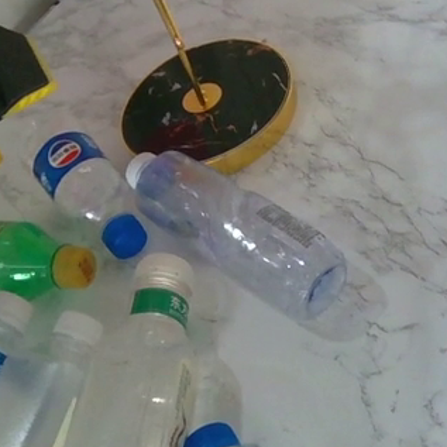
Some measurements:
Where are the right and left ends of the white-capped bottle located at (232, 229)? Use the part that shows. (335, 299) and (130, 162)
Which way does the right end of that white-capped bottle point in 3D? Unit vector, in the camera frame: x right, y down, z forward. (0.68, 0.45, -0.58)
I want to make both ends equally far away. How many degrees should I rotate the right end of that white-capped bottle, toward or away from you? Turn it away from me by 36°
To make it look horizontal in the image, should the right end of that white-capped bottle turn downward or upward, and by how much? Turn it up by 34°
